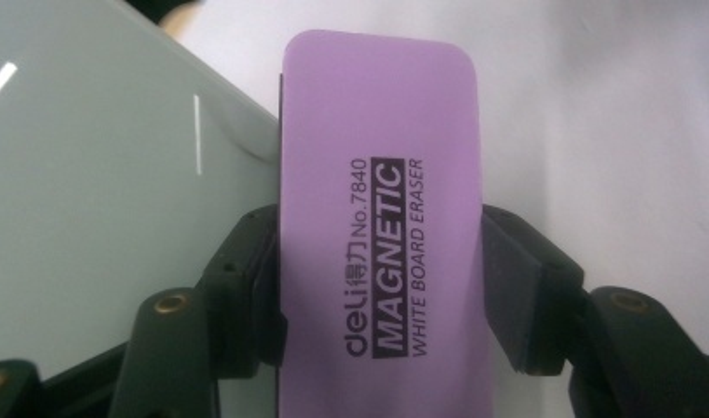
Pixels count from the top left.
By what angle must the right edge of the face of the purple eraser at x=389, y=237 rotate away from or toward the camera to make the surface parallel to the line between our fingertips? turn it 9 deg toward the camera
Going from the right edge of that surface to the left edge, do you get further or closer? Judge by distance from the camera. closer
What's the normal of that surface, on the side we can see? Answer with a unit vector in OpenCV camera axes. (0.20, -0.12, -0.97)
